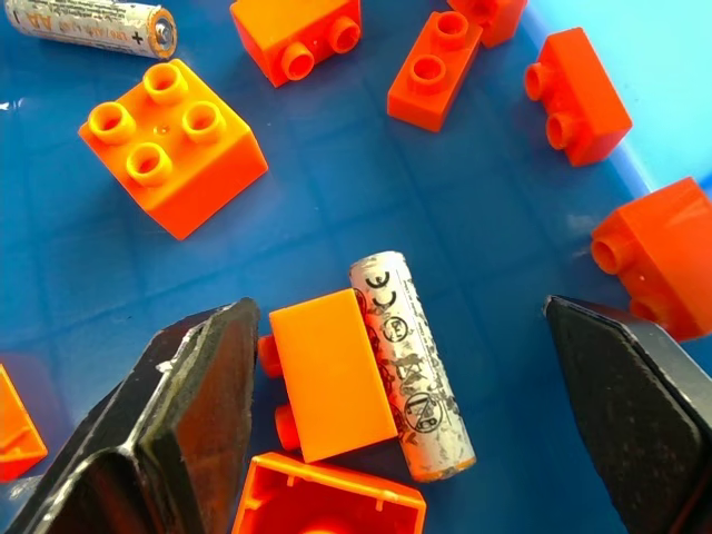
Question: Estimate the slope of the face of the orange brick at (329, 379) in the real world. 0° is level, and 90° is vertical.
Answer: 3°

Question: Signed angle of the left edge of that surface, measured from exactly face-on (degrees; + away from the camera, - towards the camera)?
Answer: 8

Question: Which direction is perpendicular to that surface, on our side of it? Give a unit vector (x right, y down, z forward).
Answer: [-0.08, -0.26, -0.96]

